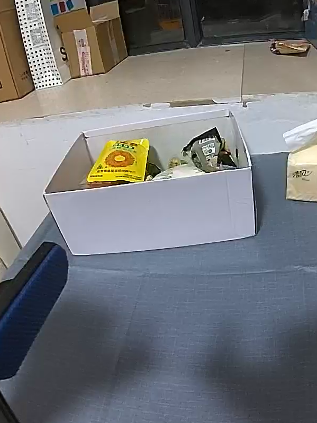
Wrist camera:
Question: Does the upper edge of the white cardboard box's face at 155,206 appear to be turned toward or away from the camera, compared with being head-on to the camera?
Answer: toward

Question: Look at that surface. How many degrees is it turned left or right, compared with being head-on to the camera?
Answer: left by 5°

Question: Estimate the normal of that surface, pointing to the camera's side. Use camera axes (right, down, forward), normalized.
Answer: x=-0.06, y=0.63, z=-0.77

